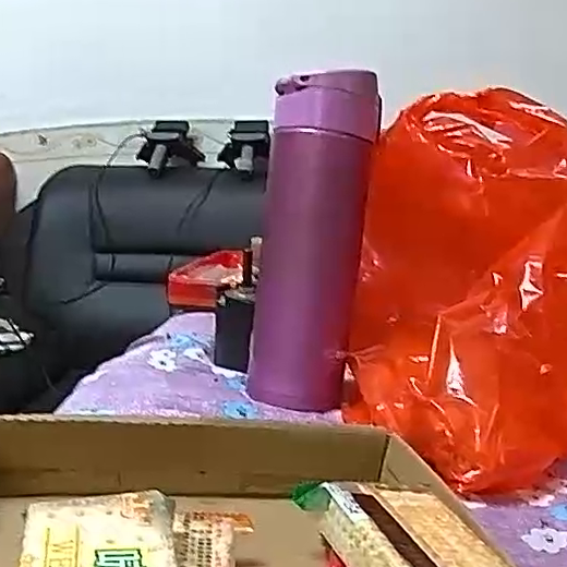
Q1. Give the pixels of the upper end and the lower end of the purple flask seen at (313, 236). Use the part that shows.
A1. (327, 64) and (294, 410)

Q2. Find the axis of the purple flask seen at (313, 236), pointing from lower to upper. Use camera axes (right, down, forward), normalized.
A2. [0.11, -0.99, -0.04]

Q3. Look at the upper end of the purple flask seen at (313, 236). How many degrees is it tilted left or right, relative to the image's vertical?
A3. 6 degrees right.

